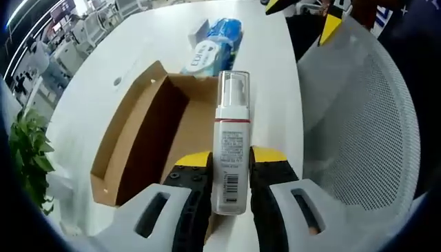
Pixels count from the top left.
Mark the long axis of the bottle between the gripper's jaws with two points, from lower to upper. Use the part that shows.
[228, 215] and [235, 71]
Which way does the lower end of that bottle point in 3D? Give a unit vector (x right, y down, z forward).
x=-0.06, y=1.00, z=-0.07
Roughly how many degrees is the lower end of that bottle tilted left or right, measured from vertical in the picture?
3° left.
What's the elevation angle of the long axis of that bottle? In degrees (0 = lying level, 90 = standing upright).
18°.
